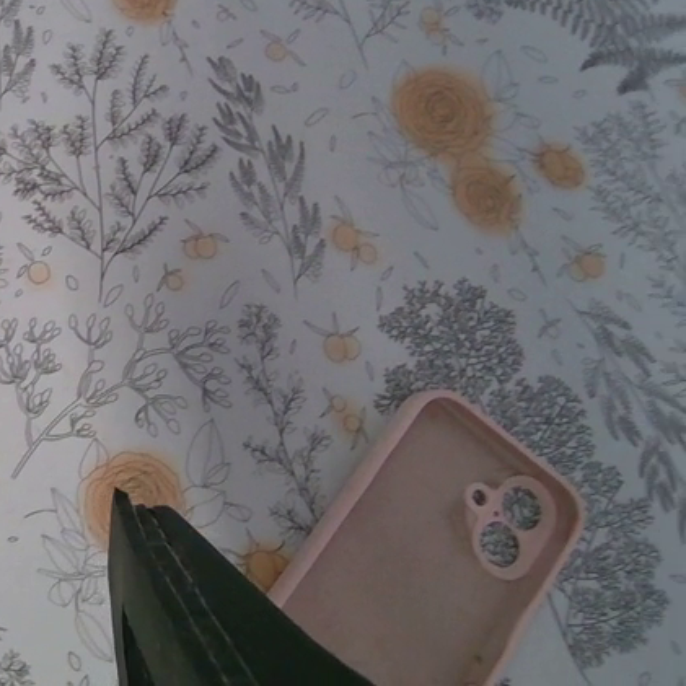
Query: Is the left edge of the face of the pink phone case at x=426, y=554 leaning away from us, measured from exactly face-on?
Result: No
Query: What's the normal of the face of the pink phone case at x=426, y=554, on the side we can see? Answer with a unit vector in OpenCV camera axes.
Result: x=0.48, y=-0.17, z=-0.86
